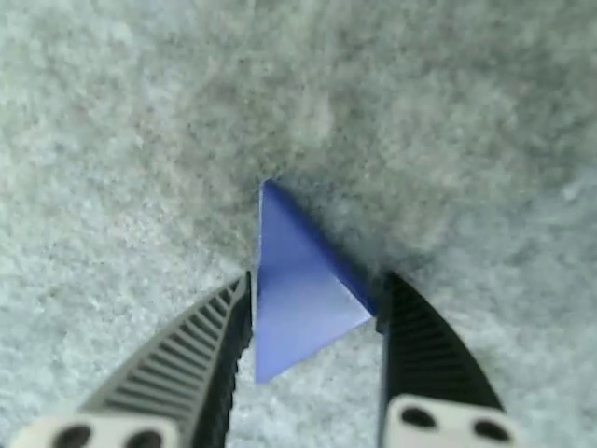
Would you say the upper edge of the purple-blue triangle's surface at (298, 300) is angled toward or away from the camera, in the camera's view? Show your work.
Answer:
Normal (right, down, forward): x=-0.19, y=0.34, z=-0.92
Result: Toward the camera.
